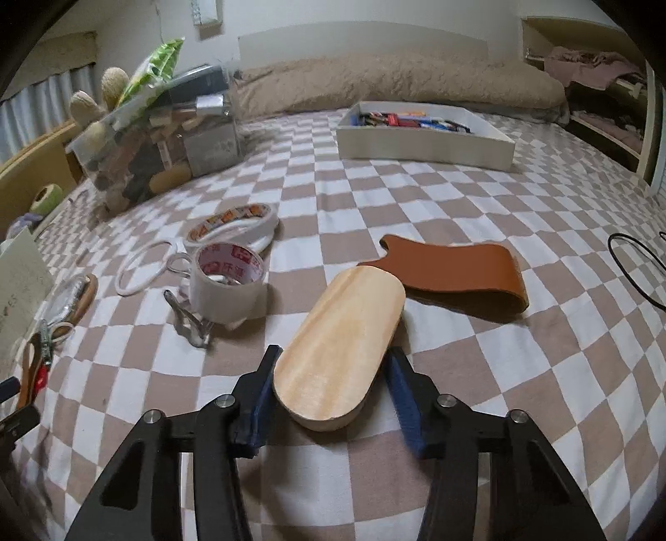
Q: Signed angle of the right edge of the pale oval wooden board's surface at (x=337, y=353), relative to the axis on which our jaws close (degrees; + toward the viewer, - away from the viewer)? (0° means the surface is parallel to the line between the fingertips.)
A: 2
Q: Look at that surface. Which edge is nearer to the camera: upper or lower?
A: The lower edge.
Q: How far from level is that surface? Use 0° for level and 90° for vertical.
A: 4°.
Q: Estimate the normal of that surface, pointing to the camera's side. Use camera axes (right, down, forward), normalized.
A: x=-0.04, y=-0.71, z=-0.70
